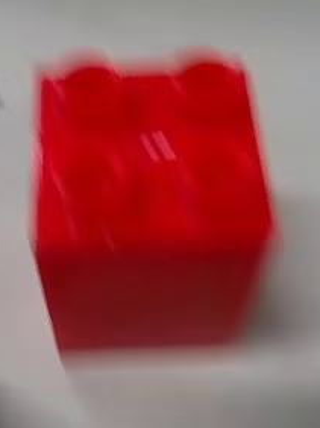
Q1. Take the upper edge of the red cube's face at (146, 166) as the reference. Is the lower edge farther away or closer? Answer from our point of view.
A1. Closer

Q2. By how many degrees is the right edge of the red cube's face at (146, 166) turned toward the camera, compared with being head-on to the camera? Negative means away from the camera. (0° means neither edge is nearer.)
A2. -2

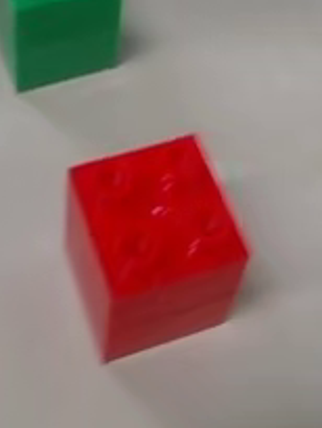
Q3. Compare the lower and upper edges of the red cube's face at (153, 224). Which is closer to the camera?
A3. Lower

